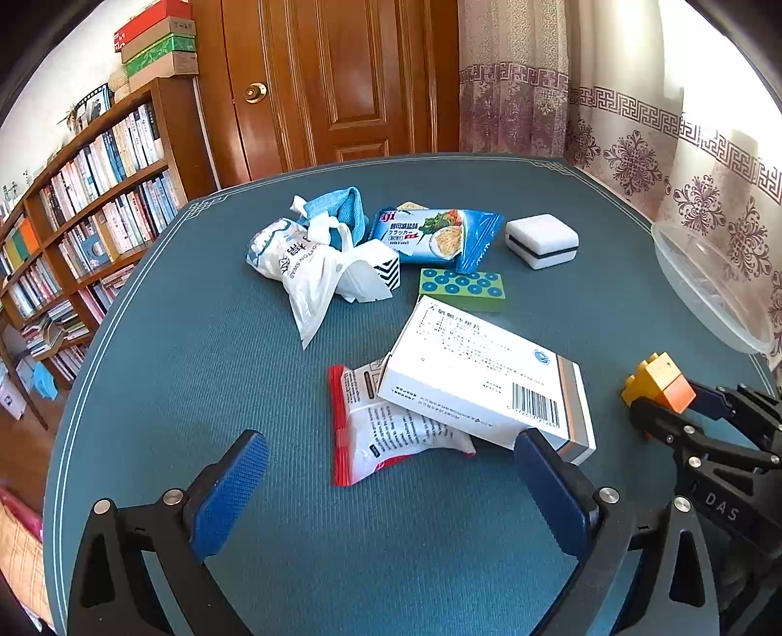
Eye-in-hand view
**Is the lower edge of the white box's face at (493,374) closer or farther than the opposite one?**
closer

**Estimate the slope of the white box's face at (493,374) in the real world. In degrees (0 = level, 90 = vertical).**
17°

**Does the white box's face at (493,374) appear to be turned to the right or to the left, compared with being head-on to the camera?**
right

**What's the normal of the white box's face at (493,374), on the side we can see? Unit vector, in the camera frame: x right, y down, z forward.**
(0.22, -0.73, -0.64)

